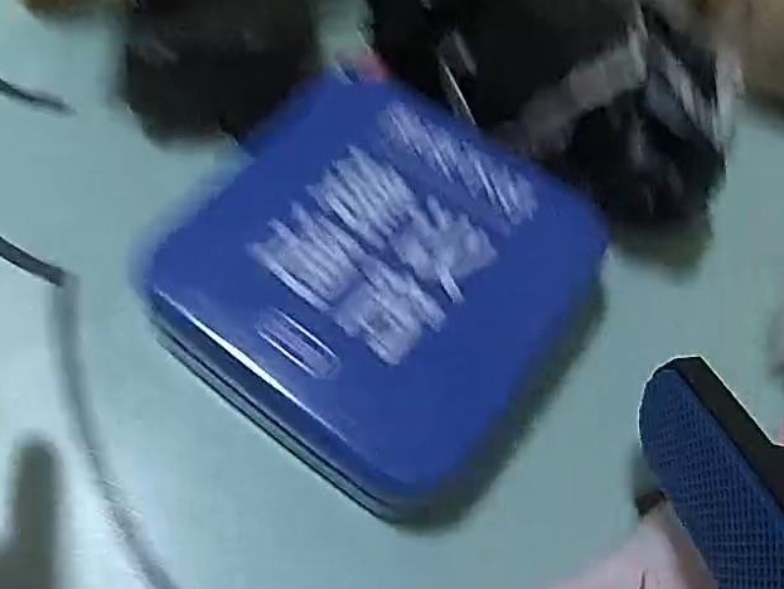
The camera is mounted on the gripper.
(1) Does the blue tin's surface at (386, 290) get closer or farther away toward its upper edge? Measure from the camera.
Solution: farther away
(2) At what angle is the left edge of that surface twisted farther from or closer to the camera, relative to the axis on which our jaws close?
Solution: 1 degree closer
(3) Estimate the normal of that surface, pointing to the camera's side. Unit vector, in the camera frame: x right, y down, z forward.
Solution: [0.12, -0.45, -0.89]
